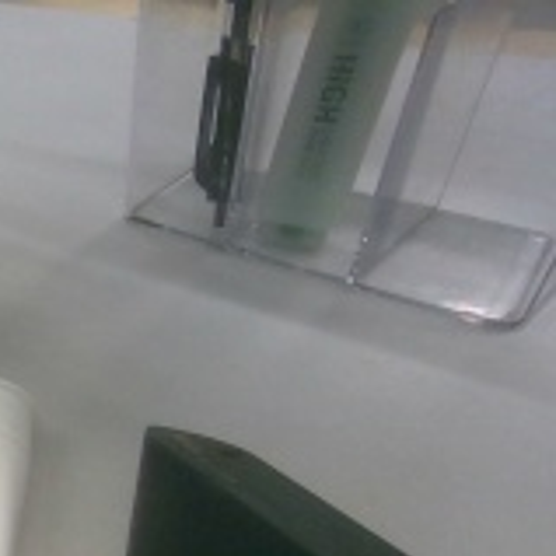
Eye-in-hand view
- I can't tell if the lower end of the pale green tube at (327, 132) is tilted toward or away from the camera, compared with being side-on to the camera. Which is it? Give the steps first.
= Ends: lower (286, 247); upper (375, 0)
Axis, upper to lower (right, down, forward): [-0.22, 0.79, 0.58]
Result: away
